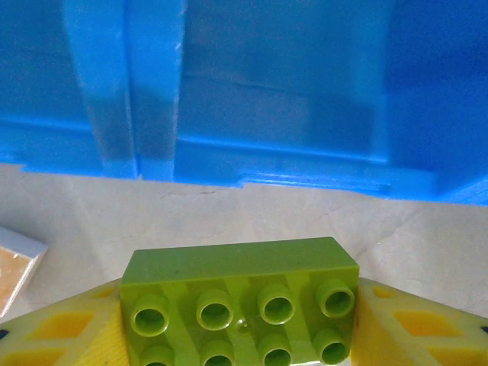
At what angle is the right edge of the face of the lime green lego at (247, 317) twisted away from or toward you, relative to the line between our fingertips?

away by 6°

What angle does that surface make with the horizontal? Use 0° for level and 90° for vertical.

7°

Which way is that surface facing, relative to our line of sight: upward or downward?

down

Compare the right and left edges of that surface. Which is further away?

right

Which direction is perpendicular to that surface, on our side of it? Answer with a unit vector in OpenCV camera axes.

x=0.12, y=0.16, z=-0.98

